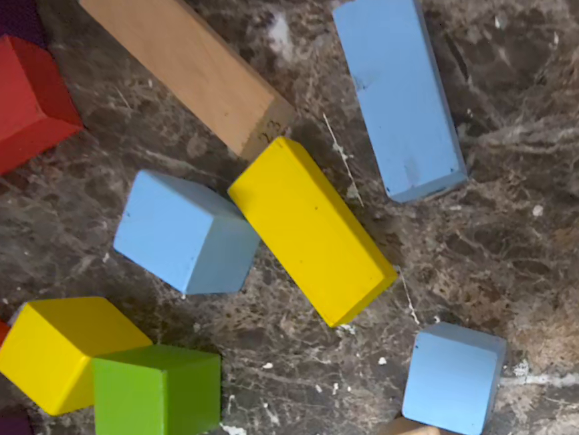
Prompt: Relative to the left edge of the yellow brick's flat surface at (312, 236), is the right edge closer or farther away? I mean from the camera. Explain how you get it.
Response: Normal (right, down, forward): x=-0.51, y=-0.07, z=-0.86
Result: Closer.

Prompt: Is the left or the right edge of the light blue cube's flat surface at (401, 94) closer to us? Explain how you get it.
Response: Normal (right, down, forward): x=-0.51, y=-0.07, z=-0.86
Result: Right.

